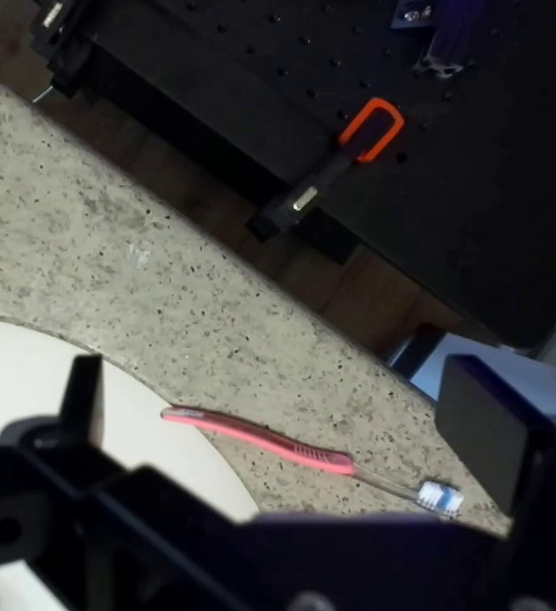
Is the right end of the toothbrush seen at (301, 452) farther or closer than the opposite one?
farther
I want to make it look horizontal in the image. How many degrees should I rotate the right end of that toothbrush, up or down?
turn it 20 deg up
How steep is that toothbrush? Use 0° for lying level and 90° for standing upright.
4 deg
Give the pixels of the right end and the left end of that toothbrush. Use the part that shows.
(459, 510) and (164, 402)
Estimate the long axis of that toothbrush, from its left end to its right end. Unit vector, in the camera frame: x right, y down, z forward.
x=0.89, y=0.36, z=0.29
